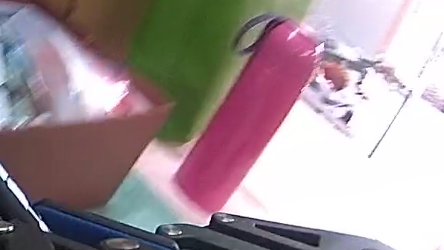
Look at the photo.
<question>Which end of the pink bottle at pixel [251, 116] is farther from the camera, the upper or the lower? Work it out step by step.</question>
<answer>Ends: upper [304, 28]; lower [192, 201]
Axis, lower to upper (right, down, forward): x=0.54, y=-0.77, z=-0.33
Result: The lower end.</answer>
